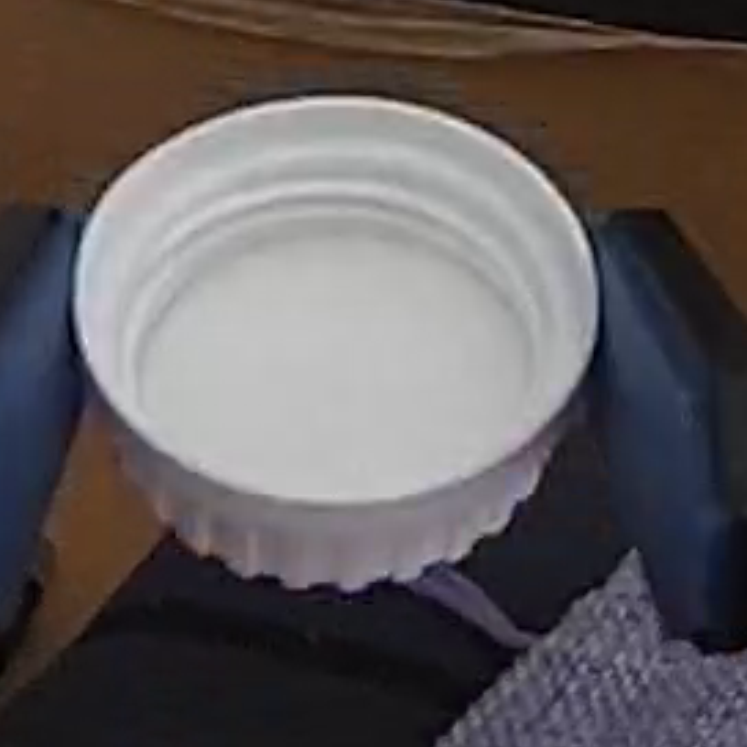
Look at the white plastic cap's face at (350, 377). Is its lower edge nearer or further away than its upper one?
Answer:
Nearer.
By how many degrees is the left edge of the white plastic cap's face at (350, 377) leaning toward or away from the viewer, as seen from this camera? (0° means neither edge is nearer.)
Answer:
3 degrees away from the viewer.
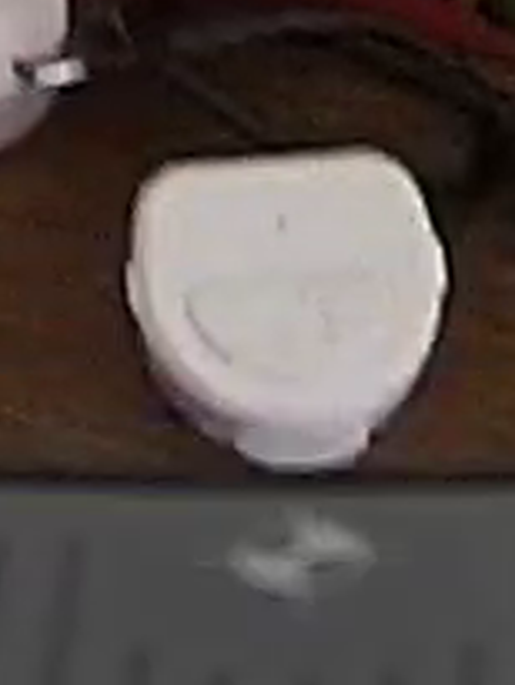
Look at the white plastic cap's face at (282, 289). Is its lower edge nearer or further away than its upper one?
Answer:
Nearer.
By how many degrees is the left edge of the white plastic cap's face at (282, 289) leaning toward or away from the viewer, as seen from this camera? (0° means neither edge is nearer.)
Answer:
3 degrees toward the viewer.
